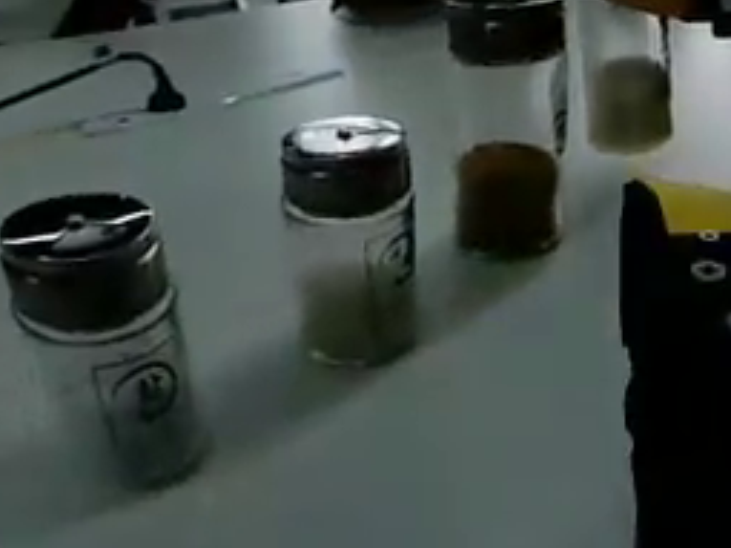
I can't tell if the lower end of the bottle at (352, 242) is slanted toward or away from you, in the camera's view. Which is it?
Away from me.
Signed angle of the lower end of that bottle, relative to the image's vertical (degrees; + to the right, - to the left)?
6
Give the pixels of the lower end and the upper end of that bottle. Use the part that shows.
(365, 366) and (338, 118)
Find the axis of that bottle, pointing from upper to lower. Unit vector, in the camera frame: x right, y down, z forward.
[0.09, 0.88, 0.47]
